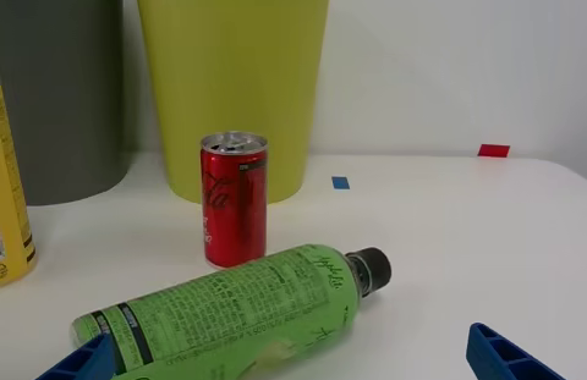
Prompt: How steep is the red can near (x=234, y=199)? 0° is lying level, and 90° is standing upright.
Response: 89°

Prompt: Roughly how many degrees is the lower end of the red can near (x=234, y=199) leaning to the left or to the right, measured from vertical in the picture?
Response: Right by 1°

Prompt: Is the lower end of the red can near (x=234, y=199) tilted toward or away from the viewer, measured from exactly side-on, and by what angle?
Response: Away by 26°

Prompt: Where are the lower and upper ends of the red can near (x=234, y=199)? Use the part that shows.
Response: (x=236, y=266) and (x=233, y=132)

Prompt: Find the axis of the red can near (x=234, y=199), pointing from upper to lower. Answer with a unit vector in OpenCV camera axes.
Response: [-0.03, 0.91, 0.42]

